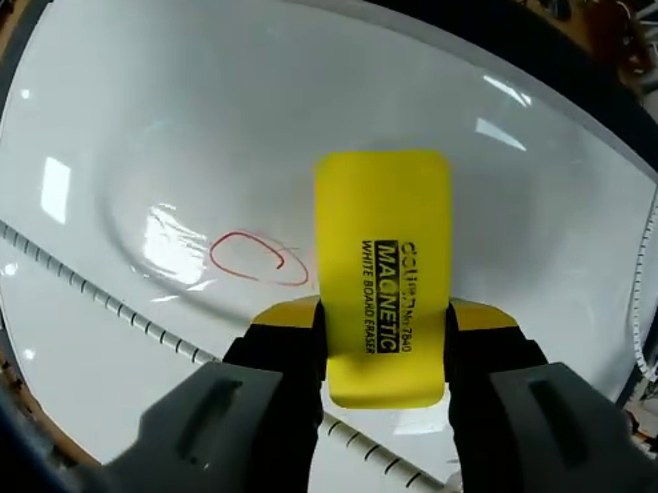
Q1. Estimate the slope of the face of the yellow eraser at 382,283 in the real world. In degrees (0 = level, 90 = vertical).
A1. 13 degrees.

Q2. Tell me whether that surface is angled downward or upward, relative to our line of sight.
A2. Downward.

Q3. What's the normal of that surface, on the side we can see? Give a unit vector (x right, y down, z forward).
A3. (-0.20, 0.15, -0.97)

